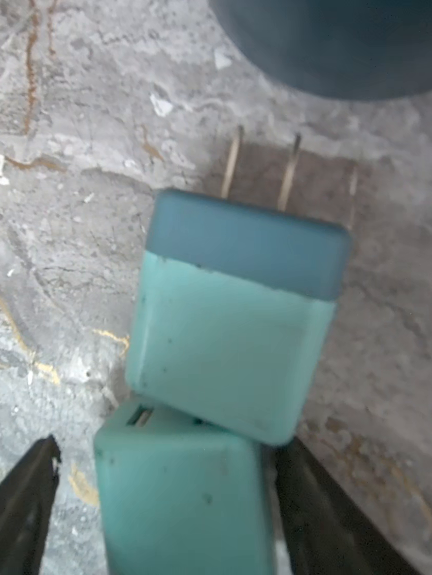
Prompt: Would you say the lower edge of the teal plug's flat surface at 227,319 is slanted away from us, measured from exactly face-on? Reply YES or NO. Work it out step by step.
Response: Normal (right, down, forward): (-0.17, 0.19, -0.97)
Result: YES

